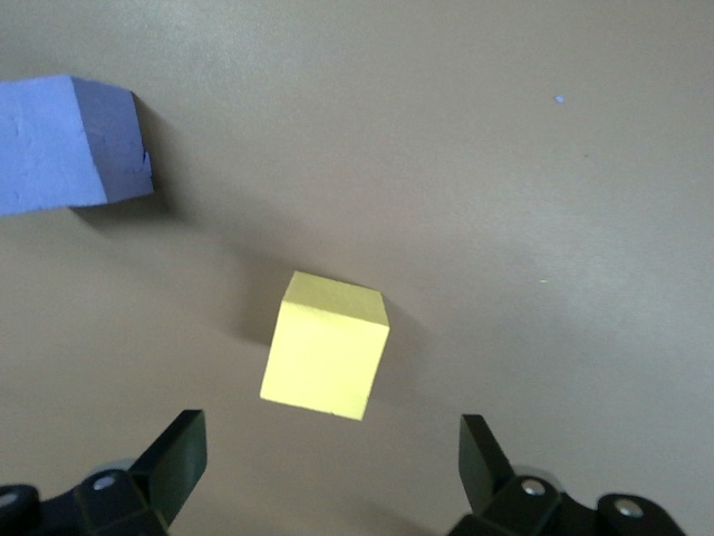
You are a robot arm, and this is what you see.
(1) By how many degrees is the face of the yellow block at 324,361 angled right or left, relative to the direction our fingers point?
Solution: 1 degree right.
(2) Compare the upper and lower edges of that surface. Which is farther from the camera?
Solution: Lower.
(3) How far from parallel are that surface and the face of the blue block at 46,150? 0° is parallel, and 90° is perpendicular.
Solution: 1 degree.
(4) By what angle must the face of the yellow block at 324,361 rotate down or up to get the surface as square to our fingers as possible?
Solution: Turn it 10 degrees up.
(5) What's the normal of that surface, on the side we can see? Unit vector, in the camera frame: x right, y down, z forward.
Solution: x=0.02, y=0.24, z=-0.97
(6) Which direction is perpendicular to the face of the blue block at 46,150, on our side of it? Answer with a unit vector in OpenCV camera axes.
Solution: x=0.03, y=0.25, z=-0.97
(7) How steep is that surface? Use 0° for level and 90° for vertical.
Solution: 1 degree.
